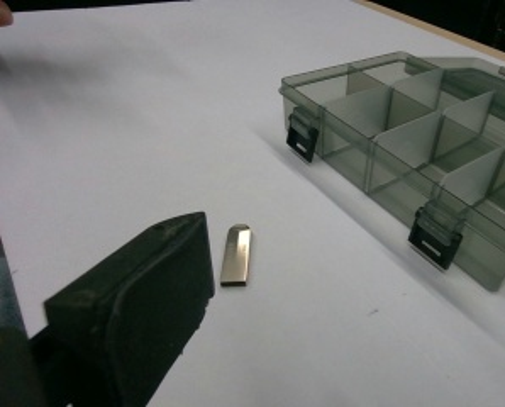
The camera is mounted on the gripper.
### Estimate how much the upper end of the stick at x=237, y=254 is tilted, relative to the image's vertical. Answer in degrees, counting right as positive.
7

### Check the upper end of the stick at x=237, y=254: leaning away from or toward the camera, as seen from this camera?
away from the camera

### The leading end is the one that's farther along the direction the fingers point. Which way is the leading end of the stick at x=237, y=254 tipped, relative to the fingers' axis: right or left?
left

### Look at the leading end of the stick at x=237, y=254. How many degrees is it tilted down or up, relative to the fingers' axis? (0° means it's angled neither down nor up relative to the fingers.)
26° up

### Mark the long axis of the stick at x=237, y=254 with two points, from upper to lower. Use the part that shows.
x=240, y=224 and x=233, y=286

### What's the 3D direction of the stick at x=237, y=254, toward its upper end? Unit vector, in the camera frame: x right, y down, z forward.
(0.07, -0.69, 0.72)

